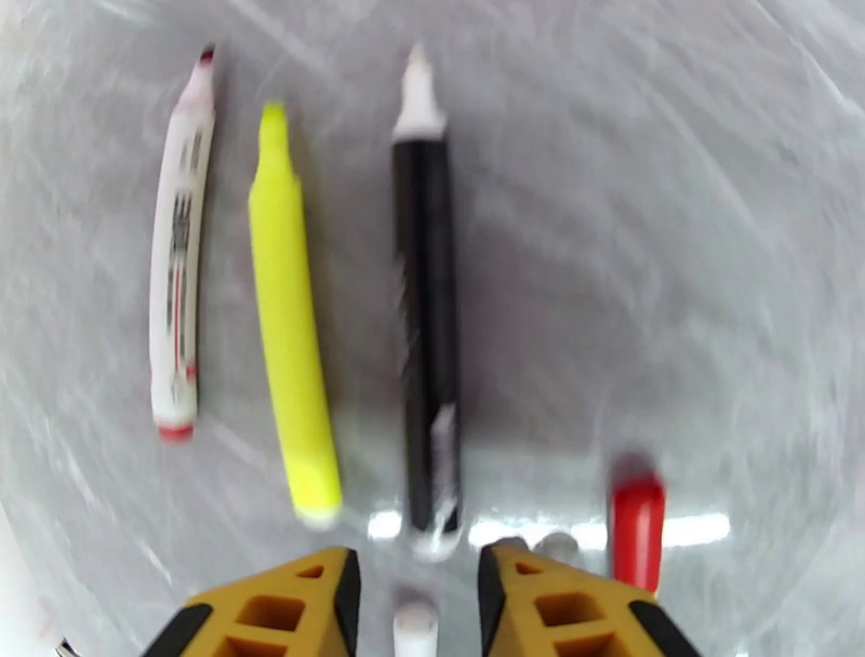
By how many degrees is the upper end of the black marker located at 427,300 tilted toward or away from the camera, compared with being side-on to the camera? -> 2 degrees toward
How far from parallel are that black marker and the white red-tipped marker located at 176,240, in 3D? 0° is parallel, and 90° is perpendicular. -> 8 degrees
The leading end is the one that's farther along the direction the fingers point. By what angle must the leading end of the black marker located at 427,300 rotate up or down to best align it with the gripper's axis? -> turn it 69 degrees down
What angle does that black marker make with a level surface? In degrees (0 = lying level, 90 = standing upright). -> 3 degrees
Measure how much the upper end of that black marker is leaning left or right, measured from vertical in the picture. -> 3 degrees left
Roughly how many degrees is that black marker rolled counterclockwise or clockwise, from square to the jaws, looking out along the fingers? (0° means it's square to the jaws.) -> 3 degrees counterclockwise
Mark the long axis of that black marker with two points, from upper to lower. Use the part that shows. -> 415,45 and 438,558
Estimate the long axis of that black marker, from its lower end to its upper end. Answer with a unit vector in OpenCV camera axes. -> [-0.04, -1.00, -0.09]
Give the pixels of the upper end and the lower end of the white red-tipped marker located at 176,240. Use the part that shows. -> 210,45 and 178,441
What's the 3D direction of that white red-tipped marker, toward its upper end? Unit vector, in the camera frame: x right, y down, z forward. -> [0.10, -0.99, -0.14]
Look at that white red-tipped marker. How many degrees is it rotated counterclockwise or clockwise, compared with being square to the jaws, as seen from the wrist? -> 5 degrees clockwise
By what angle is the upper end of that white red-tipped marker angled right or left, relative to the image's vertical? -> 5 degrees right
